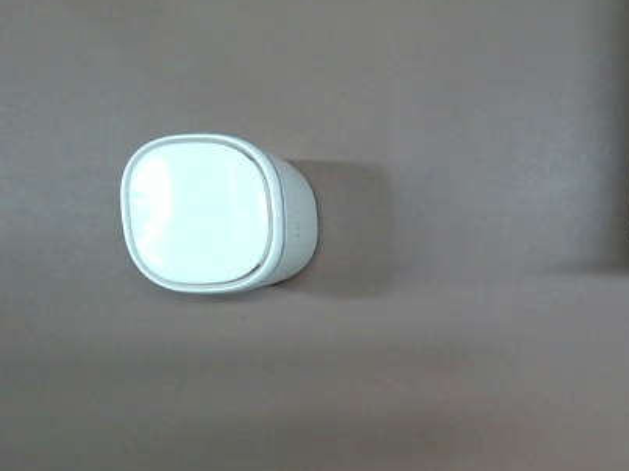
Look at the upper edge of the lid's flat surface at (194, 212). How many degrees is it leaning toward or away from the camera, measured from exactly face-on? away by 2°
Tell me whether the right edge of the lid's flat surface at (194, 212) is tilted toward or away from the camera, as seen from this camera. toward
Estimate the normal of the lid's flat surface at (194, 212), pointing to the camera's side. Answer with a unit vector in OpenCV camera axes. (-0.30, -0.01, -0.95)
